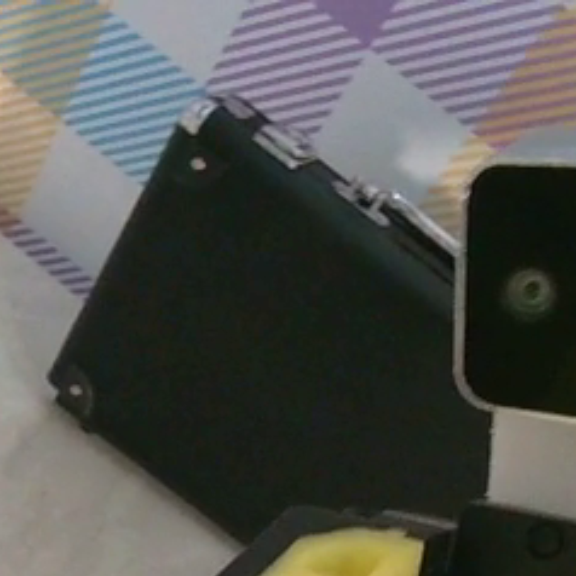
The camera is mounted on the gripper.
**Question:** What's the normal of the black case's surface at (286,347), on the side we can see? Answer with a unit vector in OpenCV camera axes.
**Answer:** [-0.33, 0.24, -0.91]

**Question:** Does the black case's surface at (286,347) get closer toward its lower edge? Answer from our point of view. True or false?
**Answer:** False

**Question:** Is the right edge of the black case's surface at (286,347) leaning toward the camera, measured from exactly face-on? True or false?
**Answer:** True

